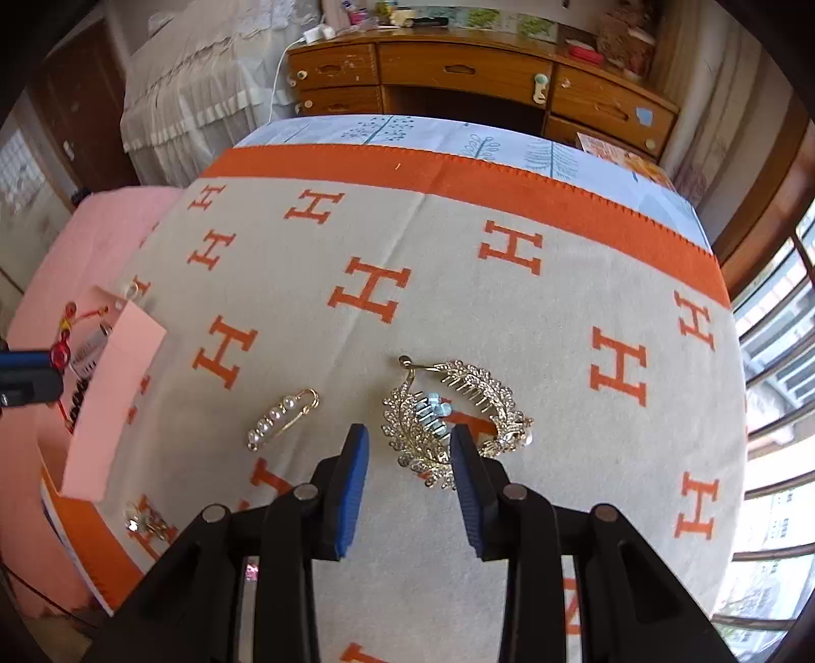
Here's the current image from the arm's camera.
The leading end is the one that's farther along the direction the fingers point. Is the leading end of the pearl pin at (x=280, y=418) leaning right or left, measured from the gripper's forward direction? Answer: Right
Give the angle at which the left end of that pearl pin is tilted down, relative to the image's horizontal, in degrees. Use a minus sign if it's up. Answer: 38
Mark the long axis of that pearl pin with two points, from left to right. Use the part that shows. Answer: (x=245, y=445) and (x=316, y=390)
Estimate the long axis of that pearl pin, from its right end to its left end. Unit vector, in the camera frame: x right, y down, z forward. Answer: (-0.77, 0.58, -0.28)
